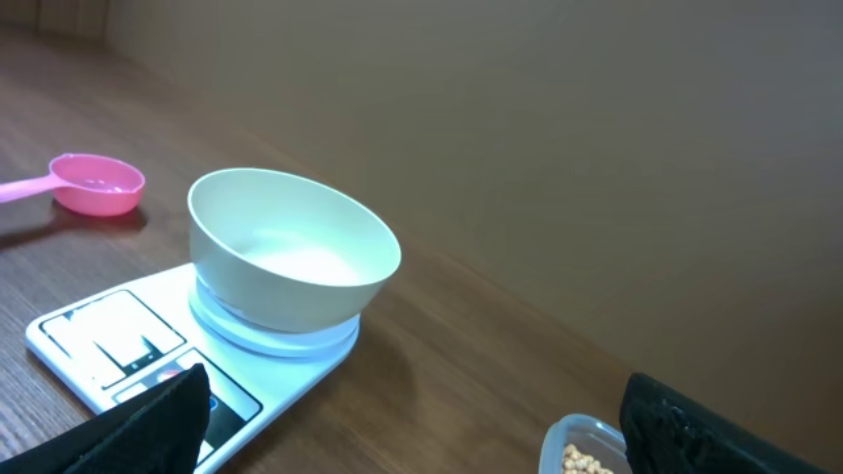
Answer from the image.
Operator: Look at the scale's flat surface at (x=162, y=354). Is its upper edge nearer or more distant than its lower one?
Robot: more distant
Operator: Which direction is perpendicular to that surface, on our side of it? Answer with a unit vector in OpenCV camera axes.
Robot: [0.37, -0.80, -0.48]
